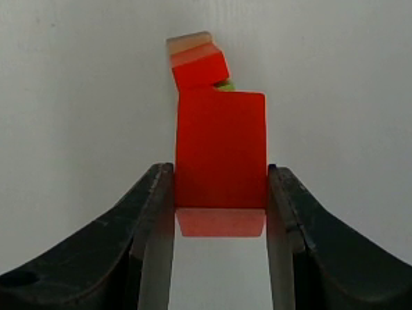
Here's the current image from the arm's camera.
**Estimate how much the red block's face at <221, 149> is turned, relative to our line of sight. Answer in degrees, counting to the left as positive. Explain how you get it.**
Normal (right, down, forward): [0.03, -0.25, -0.97]
Result: -3

